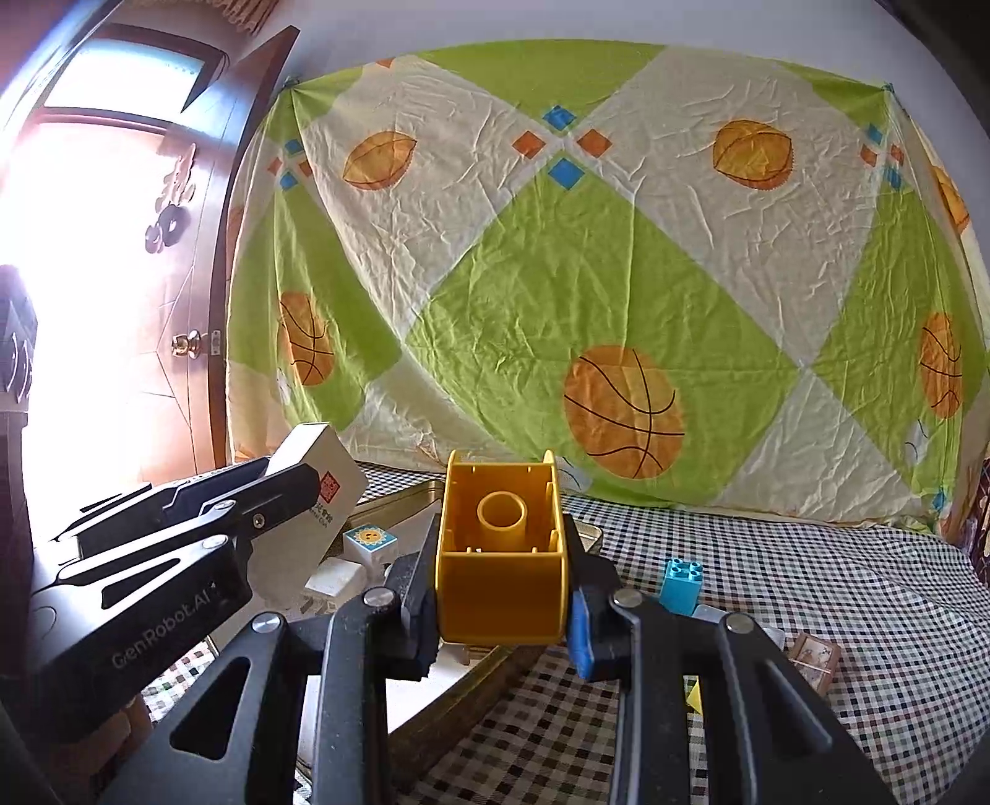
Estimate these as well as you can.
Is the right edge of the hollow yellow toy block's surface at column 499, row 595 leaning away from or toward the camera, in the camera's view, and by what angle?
Toward the camera by 1°

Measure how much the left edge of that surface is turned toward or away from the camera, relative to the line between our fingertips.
Away from the camera by 1°

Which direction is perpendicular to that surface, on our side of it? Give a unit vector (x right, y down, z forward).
x=-0.03, y=0.03, z=-1.00

